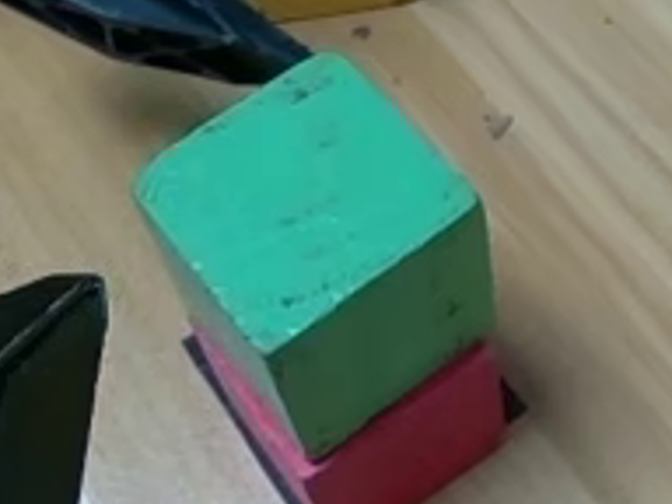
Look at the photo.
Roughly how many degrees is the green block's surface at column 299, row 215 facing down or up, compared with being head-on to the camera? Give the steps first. Normal (right, down, forward): (-0.14, -0.53, -0.84)
Result: 34 deg up
